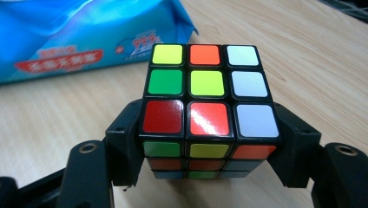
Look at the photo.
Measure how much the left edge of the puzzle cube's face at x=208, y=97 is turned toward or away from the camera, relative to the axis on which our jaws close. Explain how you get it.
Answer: Normal (right, down, forward): x=0.00, y=-0.52, z=-0.85
Line between the fingertips: x=1.00, y=0.01, z=0.01
Result: 0°
